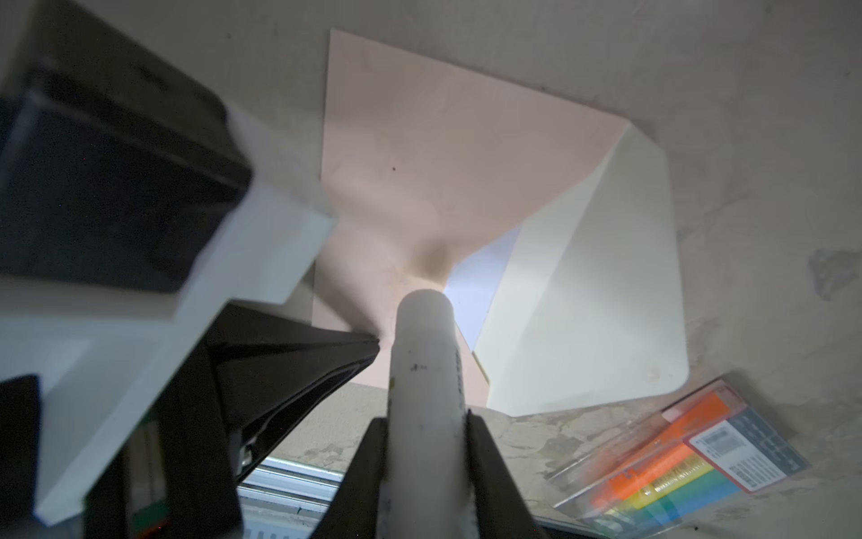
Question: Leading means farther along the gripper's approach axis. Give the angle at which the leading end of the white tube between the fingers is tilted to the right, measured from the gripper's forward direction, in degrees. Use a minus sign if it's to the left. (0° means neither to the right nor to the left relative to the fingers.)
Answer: 0

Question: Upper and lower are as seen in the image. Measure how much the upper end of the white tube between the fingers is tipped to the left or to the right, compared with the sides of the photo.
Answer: to the left by 1°

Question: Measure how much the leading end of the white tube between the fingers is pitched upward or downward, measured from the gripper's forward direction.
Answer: upward by 15°

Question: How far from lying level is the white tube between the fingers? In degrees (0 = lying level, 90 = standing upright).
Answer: 78°

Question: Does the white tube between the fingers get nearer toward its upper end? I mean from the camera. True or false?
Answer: false

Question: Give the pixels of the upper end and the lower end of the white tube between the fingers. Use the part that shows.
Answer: (425, 289) and (428, 538)

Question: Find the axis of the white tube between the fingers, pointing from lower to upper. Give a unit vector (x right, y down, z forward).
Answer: (-0.02, -0.67, 0.74)

